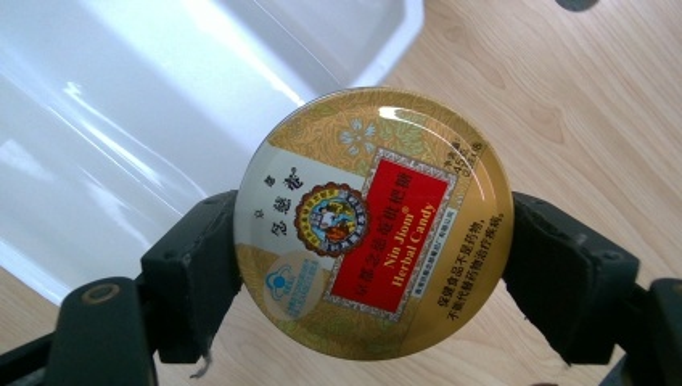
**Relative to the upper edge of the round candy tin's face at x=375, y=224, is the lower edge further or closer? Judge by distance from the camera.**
further

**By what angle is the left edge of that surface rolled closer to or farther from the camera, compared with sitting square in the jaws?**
1 deg closer to the camera

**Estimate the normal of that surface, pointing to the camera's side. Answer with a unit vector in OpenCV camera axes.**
[0.02, 0.18, -0.98]

